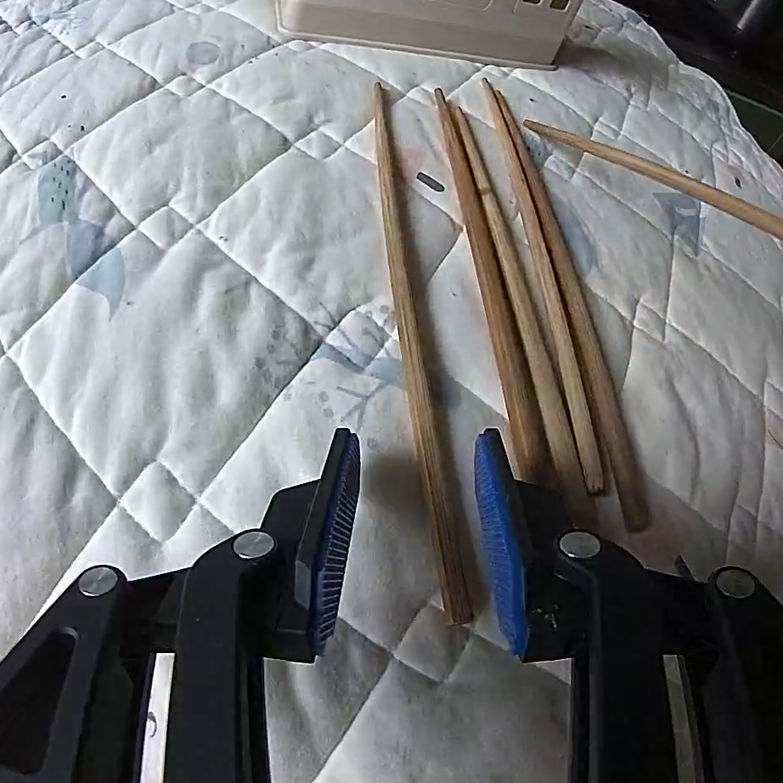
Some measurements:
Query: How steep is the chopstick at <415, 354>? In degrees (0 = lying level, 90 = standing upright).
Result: 0 degrees.
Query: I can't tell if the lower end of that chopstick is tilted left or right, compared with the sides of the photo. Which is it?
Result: Right.
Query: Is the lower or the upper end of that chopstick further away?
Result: Upper.
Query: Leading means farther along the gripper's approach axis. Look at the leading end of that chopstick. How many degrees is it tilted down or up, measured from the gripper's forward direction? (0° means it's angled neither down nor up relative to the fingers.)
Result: 41 degrees up.
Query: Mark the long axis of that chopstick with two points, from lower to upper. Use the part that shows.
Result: <461, 624> and <370, 83>
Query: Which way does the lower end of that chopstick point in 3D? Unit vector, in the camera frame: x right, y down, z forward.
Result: x=0.12, y=0.90, z=-0.43
